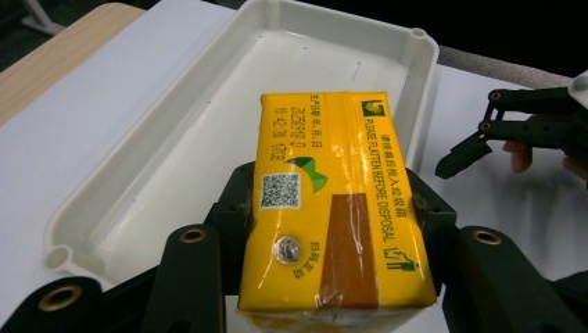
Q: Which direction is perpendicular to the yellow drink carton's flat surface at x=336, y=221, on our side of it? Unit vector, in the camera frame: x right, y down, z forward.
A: (0.02, -0.52, -0.85)
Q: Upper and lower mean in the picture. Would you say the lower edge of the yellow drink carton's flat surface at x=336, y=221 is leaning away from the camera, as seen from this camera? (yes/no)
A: no
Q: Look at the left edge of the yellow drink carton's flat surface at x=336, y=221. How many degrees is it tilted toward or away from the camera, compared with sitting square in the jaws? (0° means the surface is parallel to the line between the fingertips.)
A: 1° toward
